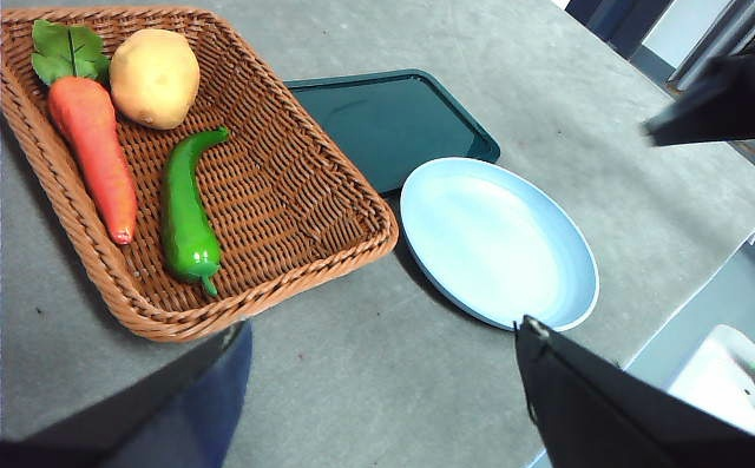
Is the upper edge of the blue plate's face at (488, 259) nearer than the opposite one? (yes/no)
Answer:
No
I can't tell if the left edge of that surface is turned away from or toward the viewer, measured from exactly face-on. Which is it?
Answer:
Toward the viewer
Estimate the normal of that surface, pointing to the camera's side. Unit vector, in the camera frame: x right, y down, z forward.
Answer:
x=0.39, y=-0.63, z=-0.67
